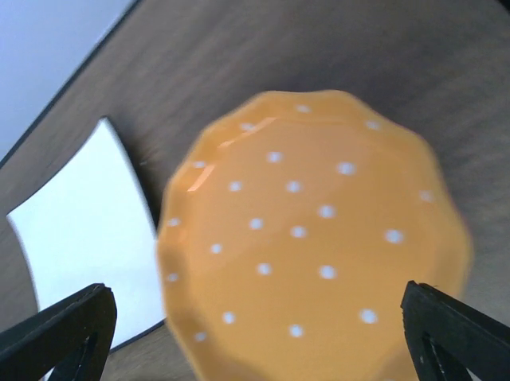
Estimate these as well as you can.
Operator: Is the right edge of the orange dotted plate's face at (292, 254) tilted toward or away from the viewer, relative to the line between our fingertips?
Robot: toward the viewer
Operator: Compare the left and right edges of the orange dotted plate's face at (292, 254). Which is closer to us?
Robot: the right edge
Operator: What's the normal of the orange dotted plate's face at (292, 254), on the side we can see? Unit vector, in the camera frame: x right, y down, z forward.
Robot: x=-0.50, y=-0.09, z=-0.86
